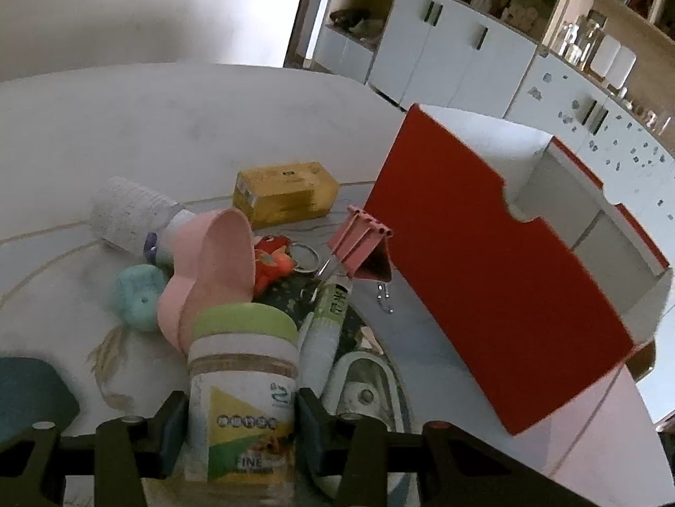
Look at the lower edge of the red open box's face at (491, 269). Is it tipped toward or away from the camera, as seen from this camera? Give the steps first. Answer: Normal (right, down, forward): [-0.77, 0.17, -0.61]
Result: away from the camera
